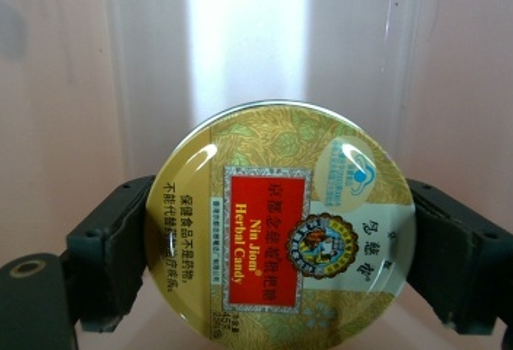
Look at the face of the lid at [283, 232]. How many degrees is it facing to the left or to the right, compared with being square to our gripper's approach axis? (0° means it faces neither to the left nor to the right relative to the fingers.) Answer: To the left by 2 degrees
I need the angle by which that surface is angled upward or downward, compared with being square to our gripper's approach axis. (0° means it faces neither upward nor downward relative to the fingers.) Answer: Upward by 5 degrees
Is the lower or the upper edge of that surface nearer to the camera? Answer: The upper edge
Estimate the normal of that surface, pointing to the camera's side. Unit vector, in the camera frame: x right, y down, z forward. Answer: [0.02, 0.21, -0.98]
